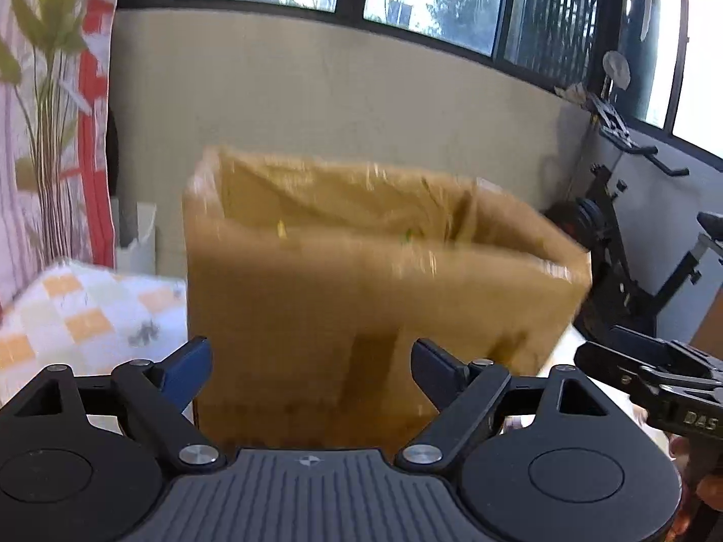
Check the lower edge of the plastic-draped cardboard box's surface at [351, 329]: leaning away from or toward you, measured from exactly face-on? away
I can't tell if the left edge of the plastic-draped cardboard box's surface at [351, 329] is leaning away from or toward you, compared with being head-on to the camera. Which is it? toward
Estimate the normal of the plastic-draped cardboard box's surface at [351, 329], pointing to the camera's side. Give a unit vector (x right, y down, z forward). x=0.22, y=0.51, z=-0.83
